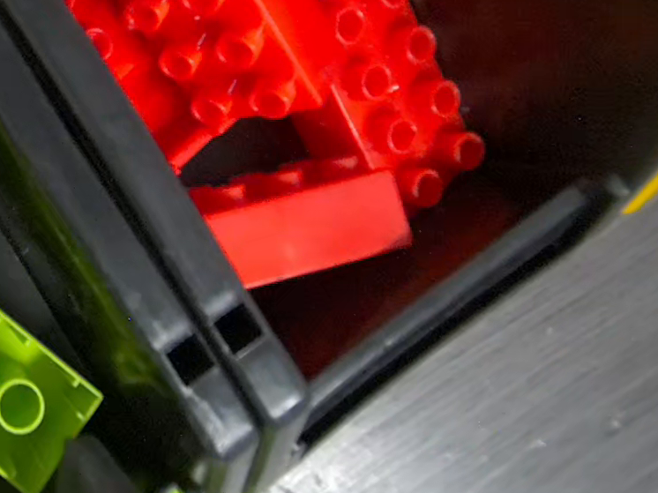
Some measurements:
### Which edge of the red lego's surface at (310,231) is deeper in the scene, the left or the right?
right

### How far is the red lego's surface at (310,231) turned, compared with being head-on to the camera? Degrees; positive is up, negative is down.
-2

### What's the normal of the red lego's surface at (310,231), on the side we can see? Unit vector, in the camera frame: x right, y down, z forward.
[0.60, 0.05, -0.80]

